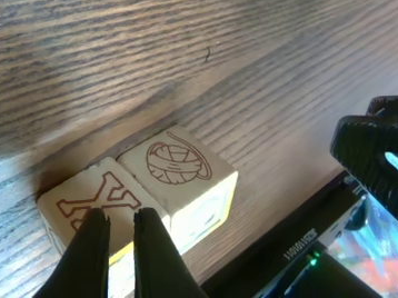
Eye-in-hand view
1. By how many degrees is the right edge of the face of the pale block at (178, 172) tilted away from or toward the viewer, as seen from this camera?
8 degrees away
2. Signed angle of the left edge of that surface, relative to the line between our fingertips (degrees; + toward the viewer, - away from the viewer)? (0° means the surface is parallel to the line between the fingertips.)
-1
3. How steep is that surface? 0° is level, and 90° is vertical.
87 degrees
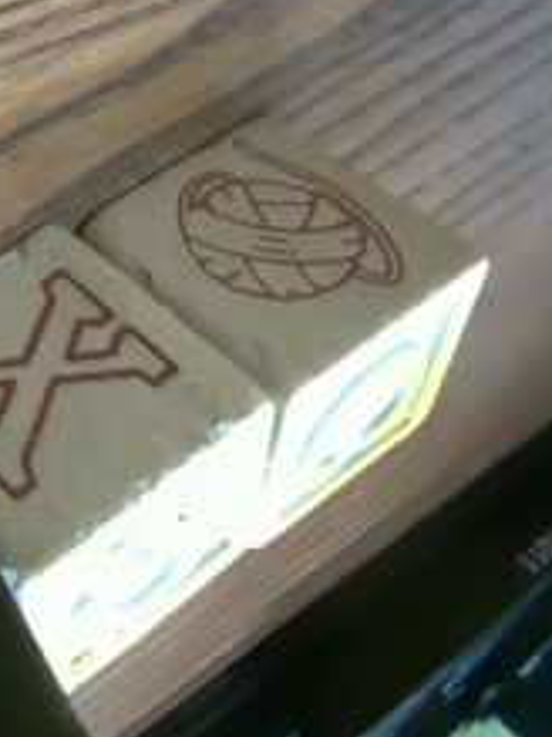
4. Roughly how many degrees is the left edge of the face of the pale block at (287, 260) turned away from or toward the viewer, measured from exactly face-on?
16 degrees toward
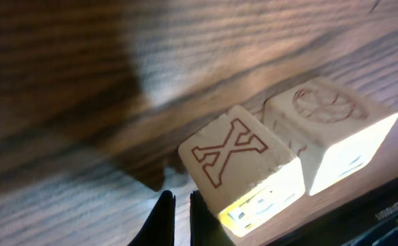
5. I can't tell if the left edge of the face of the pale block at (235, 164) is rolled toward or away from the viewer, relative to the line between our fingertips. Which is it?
away
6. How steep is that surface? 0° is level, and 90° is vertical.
83 degrees
